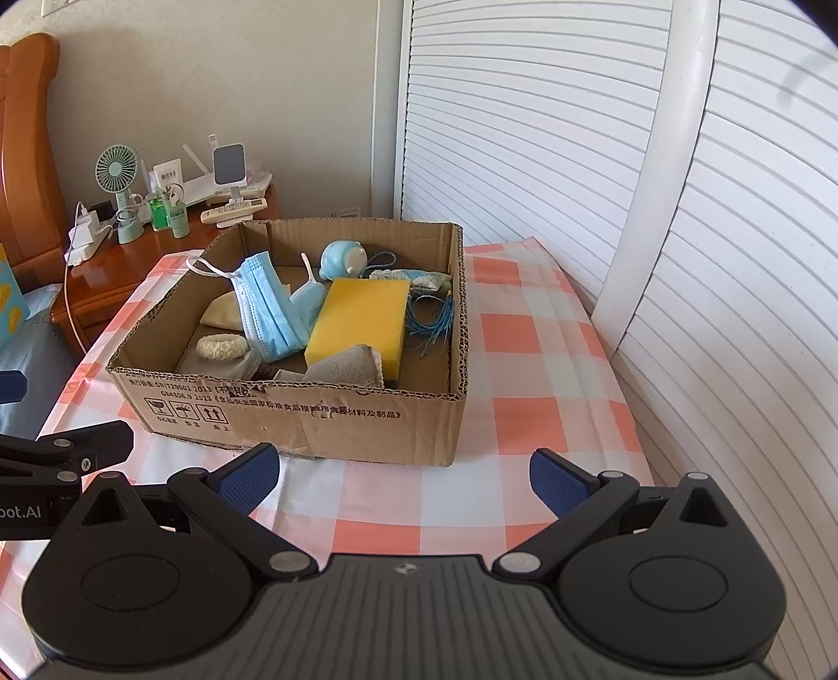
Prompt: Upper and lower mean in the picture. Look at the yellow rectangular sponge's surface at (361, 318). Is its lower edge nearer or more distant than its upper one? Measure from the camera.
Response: nearer

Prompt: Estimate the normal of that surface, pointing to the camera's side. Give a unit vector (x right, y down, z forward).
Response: [0.01, -0.70, -0.71]

